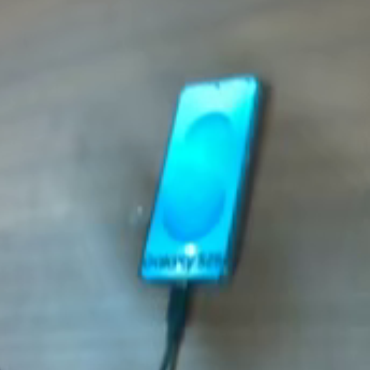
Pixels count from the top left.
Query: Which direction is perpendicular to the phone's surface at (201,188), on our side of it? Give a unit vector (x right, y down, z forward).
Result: (-0.58, -0.39, -0.71)
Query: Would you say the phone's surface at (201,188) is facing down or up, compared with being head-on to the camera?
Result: up
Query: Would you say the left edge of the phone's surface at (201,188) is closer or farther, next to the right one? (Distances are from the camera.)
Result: farther
